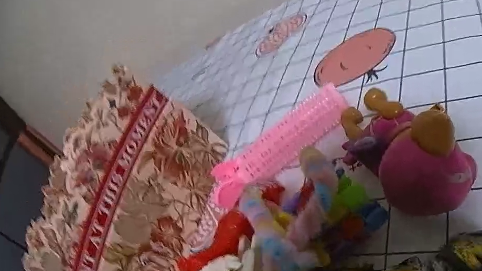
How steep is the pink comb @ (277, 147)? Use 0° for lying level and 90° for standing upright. 5 degrees.
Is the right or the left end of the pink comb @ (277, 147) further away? Left.
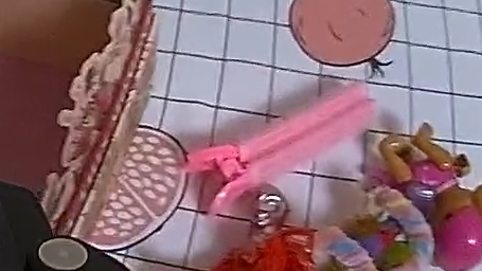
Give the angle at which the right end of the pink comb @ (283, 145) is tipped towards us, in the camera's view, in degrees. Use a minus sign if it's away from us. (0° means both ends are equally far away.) -23
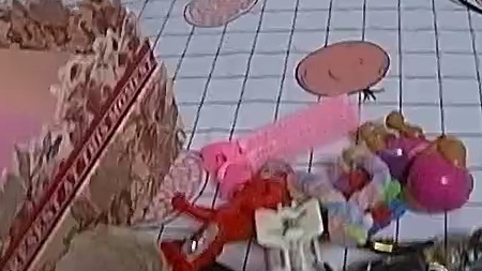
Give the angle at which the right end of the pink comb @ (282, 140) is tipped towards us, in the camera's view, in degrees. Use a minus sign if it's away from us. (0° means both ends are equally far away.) -16
